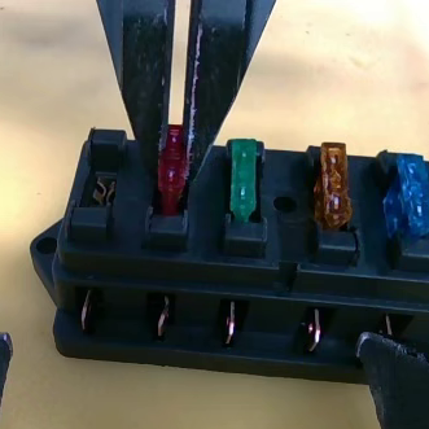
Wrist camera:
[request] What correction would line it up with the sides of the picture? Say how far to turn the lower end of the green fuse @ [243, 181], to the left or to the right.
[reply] Turn it to the right by 1°
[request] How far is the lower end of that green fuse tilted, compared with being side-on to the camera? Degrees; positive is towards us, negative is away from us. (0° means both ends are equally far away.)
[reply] 41
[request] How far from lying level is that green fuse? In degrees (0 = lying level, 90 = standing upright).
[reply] 6°
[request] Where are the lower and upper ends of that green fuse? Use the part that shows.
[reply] [242, 222] and [244, 139]
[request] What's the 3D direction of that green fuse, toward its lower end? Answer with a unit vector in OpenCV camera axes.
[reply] x=-0.04, y=0.80, z=-0.60
